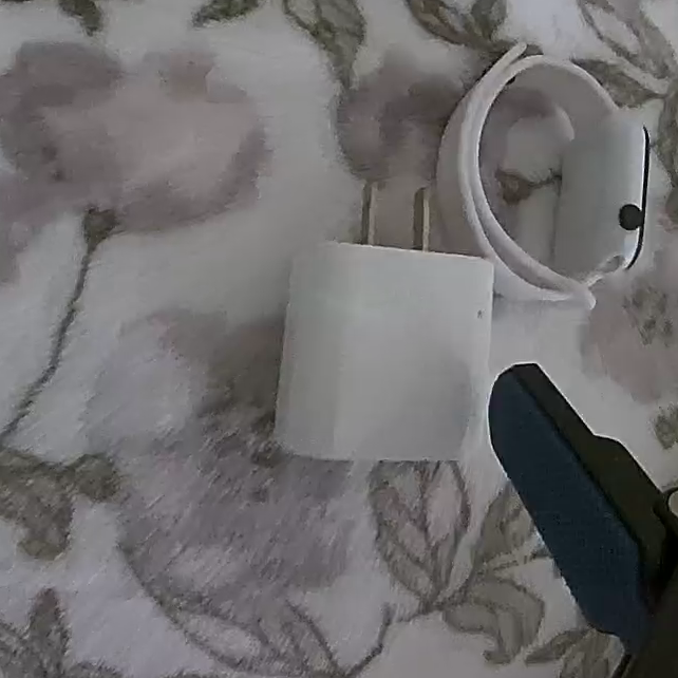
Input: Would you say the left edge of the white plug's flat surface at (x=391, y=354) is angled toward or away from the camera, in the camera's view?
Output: Toward
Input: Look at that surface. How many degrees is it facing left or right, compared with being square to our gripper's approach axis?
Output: Right by 4°
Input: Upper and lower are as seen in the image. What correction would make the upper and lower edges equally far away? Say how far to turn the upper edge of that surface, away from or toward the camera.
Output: Turn it away from the camera by 3°
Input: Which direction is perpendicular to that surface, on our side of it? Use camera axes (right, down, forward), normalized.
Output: (0.24, 0.03, -0.97)
